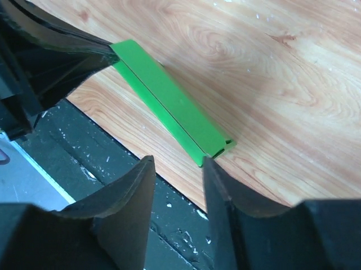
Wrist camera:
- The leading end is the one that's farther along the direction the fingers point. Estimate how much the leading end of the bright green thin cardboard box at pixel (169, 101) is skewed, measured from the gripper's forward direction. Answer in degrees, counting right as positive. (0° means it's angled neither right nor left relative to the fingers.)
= -42
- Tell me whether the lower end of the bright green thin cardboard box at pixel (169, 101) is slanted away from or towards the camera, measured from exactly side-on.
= towards
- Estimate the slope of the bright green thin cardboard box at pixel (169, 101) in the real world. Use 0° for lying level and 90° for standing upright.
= 0°
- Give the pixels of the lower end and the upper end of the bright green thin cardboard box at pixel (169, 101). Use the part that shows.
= (219, 158) and (115, 41)
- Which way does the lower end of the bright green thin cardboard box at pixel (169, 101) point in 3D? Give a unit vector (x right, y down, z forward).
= x=0.64, y=0.74, z=-0.21
